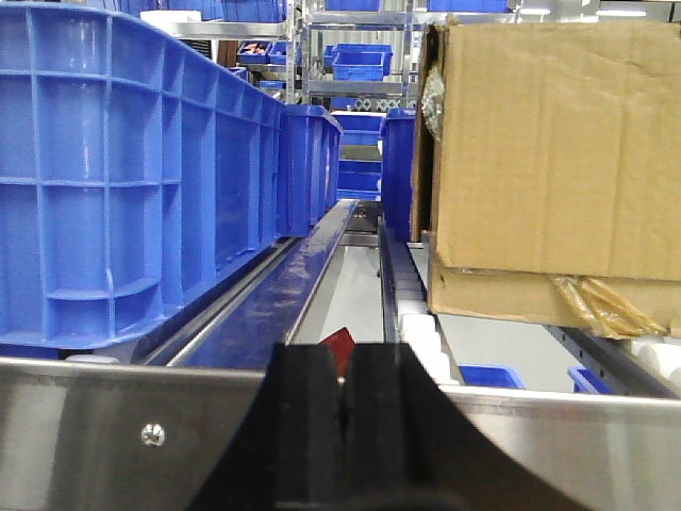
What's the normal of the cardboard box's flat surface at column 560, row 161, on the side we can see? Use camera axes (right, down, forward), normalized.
x=-0.19, y=0.16, z=-0.97
